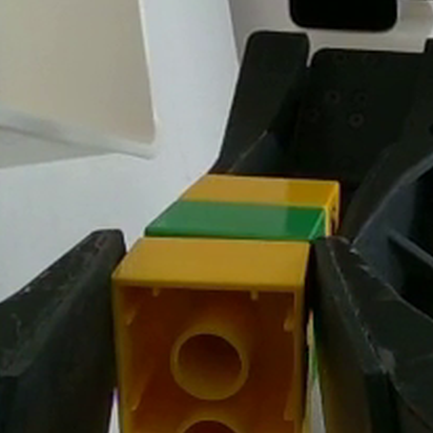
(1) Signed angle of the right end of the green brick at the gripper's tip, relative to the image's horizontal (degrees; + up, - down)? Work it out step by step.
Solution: Ends: right (x=324, y=224); left (x=146, y=218)
Result: -2
